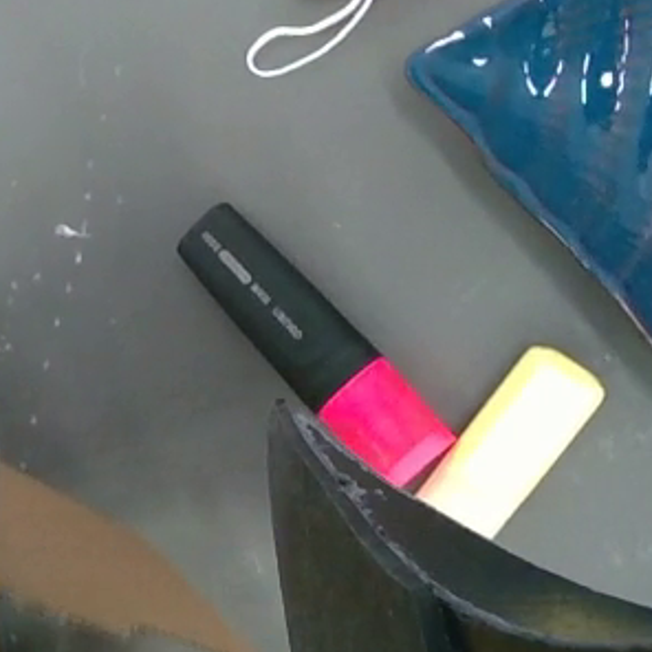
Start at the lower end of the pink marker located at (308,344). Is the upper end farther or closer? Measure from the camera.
farther
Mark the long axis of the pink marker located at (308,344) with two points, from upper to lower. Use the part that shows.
(195,224) and (427,470)
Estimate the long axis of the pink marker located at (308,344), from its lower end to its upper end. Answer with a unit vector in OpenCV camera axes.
(-0.67, -0.71, 0.22)
